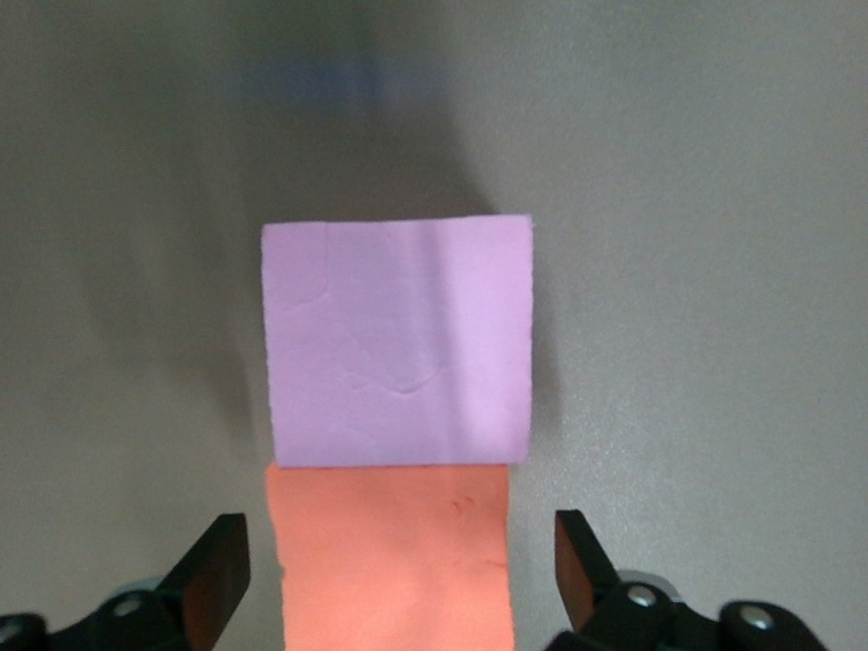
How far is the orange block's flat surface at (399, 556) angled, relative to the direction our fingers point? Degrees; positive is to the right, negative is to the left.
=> -1
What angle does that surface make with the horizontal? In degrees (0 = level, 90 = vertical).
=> 2°.
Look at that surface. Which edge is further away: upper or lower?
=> Lower.
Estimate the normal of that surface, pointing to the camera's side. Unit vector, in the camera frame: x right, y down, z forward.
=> [-0.01, 0.11, -0.99]
